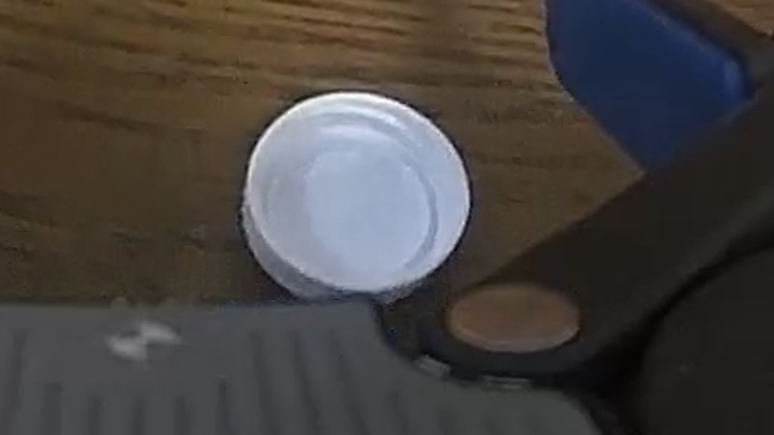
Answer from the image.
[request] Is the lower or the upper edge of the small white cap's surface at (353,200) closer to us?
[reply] lower
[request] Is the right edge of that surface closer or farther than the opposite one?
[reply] farther
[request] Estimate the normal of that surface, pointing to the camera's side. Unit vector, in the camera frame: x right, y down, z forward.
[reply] x=0.23, y=-0.41, z=-0.89
